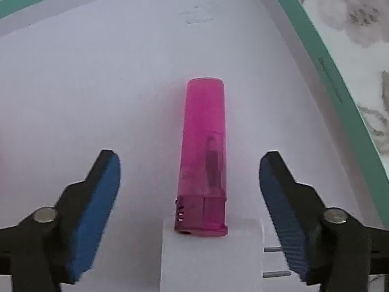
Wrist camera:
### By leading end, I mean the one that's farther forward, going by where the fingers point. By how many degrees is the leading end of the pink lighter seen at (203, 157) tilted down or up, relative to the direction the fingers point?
32 degrees up

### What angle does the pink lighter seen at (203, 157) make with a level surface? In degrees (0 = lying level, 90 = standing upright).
18 degrees

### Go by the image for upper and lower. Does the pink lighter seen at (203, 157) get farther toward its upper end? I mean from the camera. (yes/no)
yes

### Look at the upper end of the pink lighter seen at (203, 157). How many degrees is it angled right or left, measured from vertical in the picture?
2 degrees right

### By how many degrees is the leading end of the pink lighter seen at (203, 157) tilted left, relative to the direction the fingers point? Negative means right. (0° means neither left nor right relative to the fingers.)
-4

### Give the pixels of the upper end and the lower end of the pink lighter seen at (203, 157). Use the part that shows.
(206, 77) and (199, 236)

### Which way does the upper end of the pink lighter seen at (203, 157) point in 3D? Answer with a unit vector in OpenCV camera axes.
[0.05, -0.87, 0.49]

